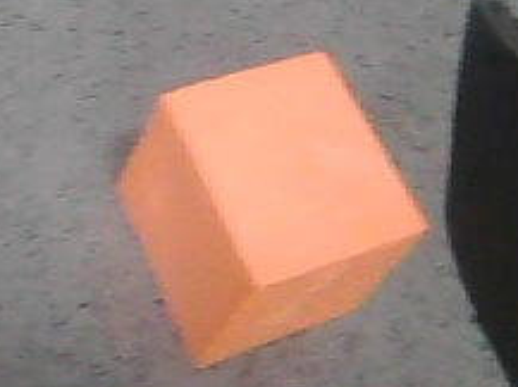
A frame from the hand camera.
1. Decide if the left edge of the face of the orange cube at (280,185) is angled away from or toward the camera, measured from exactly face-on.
toward
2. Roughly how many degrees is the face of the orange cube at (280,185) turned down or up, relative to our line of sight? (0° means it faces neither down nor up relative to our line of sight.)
30° up
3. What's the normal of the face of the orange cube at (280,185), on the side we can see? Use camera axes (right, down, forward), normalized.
[0.30, -0.48, -0.83]
